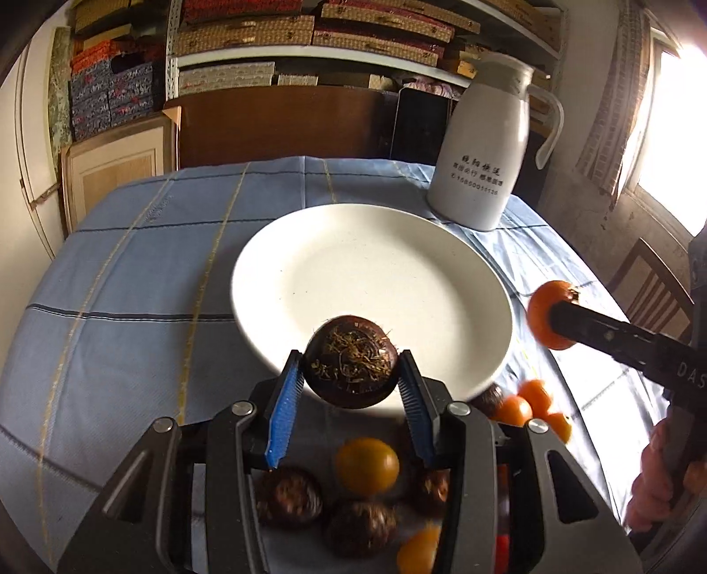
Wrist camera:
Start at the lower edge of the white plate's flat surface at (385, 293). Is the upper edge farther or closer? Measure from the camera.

Farther

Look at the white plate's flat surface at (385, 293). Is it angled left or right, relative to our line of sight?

Right

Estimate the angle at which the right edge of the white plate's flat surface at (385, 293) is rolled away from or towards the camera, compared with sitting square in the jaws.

7° away

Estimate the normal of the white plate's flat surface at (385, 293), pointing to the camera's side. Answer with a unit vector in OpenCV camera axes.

[0.14, -0.71, -0.69]

